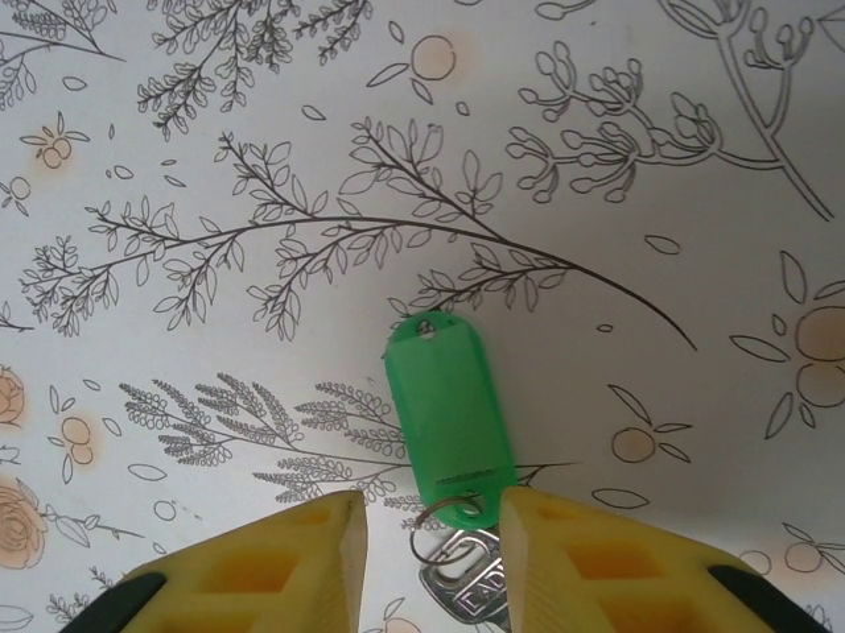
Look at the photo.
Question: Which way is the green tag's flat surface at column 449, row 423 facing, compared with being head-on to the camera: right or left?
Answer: Left.

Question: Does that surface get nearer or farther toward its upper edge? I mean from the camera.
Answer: Nearer.

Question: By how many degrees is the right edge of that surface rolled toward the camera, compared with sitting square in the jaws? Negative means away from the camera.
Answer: 11

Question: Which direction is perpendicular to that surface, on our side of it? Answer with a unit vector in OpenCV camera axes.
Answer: [-0.20, 0.12, -0.97]

